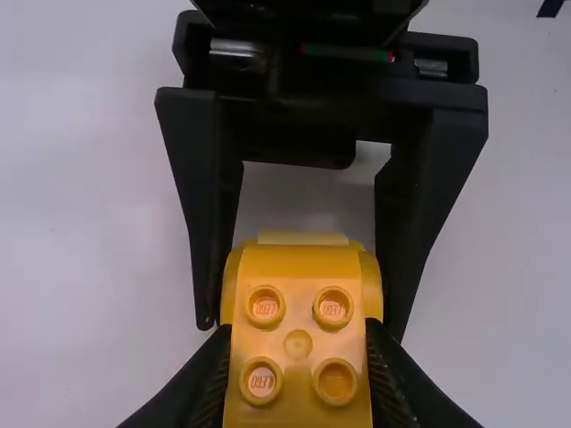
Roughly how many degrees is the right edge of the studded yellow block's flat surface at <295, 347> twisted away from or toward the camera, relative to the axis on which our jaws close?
Away by 1 degree

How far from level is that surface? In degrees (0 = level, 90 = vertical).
6 degrees

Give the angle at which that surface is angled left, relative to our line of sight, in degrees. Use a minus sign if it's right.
0

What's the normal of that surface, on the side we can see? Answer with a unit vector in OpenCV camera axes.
[-0.02, -0.44, -0.90]

